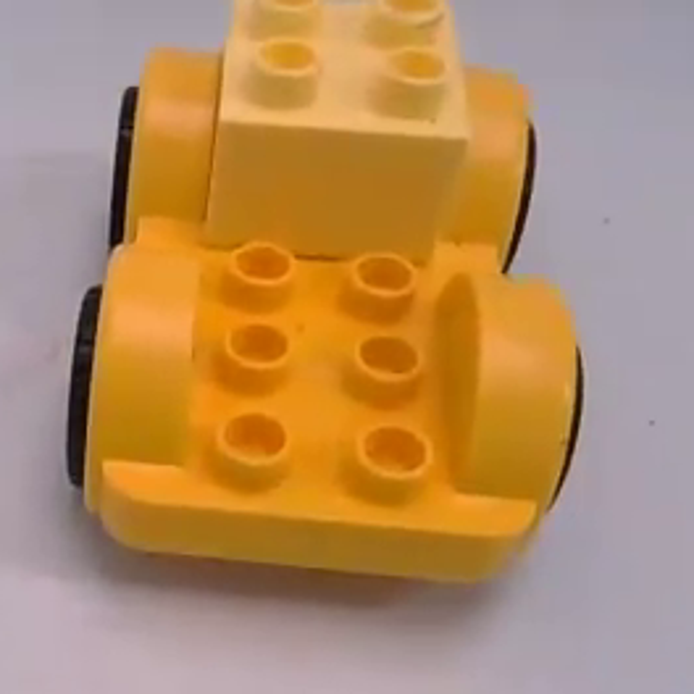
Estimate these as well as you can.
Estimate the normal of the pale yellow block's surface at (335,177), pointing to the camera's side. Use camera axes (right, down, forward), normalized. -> x=0.11, y=0.53, z=-0.84
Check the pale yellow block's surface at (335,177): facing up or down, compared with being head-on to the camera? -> Down.
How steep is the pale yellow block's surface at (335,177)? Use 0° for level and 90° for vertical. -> 81 degrees.
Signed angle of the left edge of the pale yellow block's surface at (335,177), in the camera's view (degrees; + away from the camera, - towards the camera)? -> -7
